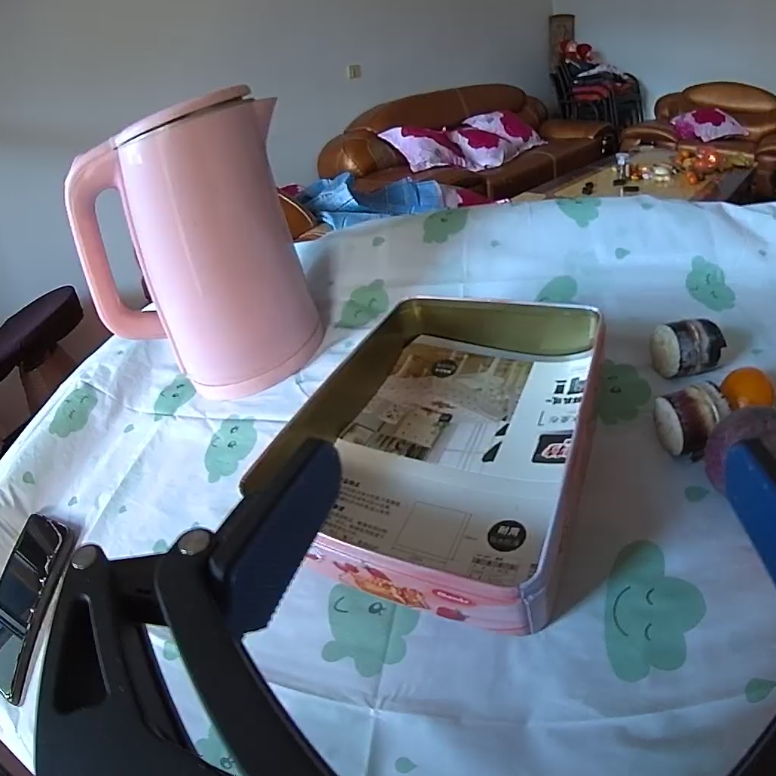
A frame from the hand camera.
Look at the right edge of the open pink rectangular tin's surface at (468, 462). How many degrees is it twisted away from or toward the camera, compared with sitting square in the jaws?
Toward by 5 degrees.
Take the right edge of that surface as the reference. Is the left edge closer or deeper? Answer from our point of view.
Deeper.
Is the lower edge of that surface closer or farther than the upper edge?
Closer.
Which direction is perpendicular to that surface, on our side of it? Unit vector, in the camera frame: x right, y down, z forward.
x=-0.24, y=-0.77, z=-0.59
